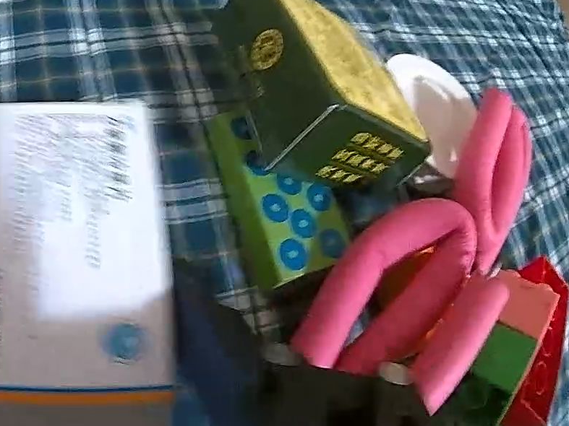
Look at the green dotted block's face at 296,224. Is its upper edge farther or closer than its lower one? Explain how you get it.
Normal (right, down, forward): (0.38, -0.44, -0.81)
Result: Farther.
